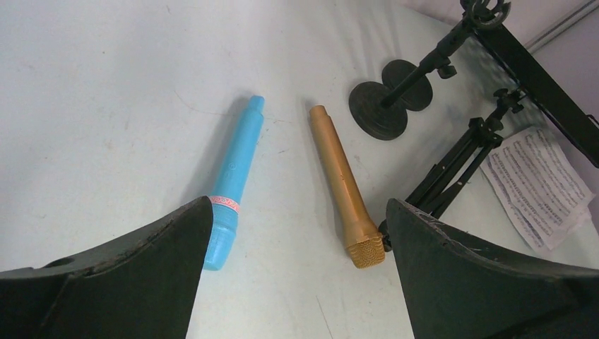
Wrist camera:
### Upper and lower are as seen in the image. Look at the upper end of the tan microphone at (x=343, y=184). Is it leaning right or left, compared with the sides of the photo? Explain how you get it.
Ends: upper (x=316, y=105); lower (x=371, y=265)
Result: left

